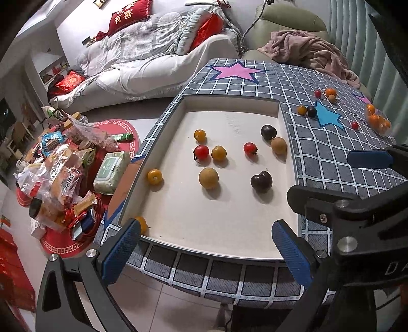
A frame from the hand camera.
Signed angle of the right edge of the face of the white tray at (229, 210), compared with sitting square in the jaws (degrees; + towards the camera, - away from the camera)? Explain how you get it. Normal (right, down, forward): x=-0.12, y=-0.59, z=-0.80
Line between the fingertips: x=1.00, y=0.01, z=0.00
Result: 7
